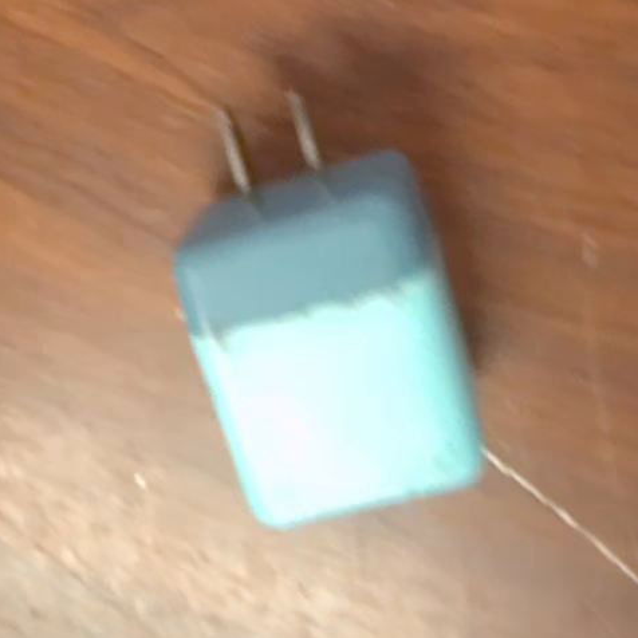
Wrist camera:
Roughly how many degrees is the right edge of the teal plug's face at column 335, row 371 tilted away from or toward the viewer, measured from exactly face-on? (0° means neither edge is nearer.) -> 5 deg toward
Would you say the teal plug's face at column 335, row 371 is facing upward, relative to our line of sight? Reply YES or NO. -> NO
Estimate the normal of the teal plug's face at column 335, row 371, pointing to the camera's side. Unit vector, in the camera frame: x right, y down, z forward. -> [-0.09, 0.36, -0.93]
